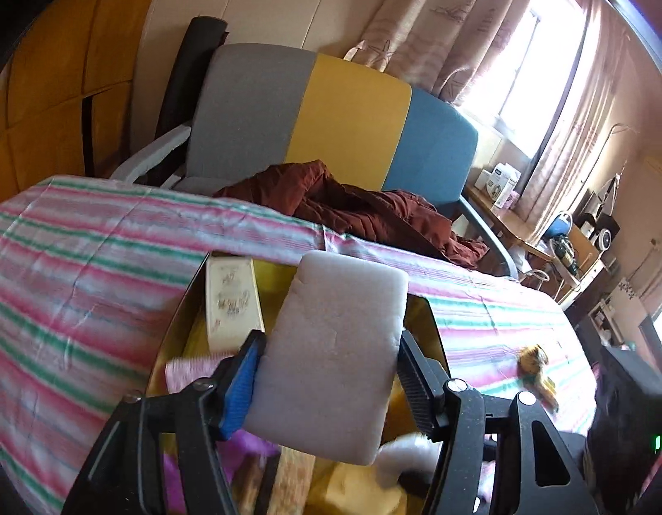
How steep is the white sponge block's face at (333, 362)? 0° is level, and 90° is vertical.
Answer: 21°
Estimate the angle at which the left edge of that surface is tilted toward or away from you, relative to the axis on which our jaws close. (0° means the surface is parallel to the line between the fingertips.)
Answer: 1° away
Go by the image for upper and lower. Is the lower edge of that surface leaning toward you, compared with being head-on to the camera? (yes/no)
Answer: yes
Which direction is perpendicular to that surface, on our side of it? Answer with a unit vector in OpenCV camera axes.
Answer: (-0.01, -0.62, -0.78)
